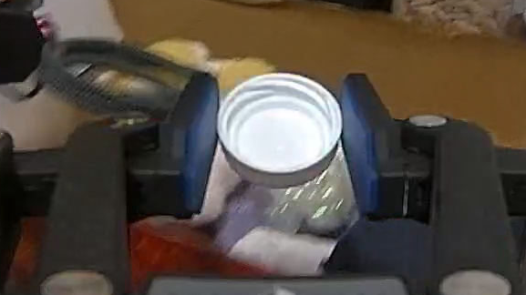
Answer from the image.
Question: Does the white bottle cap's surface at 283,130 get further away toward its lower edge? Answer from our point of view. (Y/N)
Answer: N

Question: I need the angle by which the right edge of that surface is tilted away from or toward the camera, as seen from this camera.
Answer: toward the camera by 1 degree

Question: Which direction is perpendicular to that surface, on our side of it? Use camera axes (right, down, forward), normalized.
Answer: [-0.04, -0.33, -0.94]

